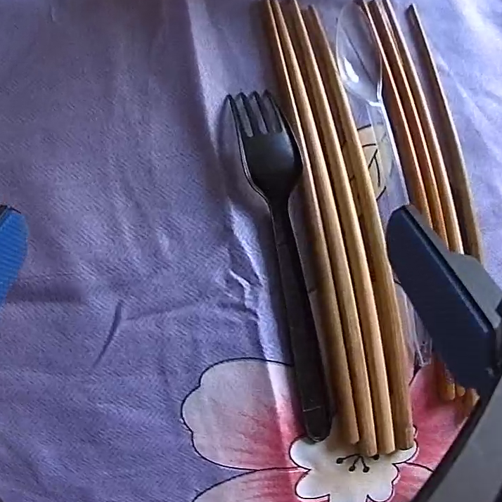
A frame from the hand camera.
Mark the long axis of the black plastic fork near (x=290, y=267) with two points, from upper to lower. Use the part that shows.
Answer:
(x=256, y=89) and (x=316, y=442)
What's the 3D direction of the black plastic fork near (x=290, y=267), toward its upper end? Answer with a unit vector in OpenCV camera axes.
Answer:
[-0.17, -0.99, -0.03]
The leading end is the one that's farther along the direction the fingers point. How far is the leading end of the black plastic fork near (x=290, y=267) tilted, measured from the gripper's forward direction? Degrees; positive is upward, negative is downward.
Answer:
54
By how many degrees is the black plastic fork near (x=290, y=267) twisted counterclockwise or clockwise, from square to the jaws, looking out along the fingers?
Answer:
CCW by 11 degrees
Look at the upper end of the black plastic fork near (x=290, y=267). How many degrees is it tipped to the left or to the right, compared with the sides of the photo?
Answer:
left by 10 degrees
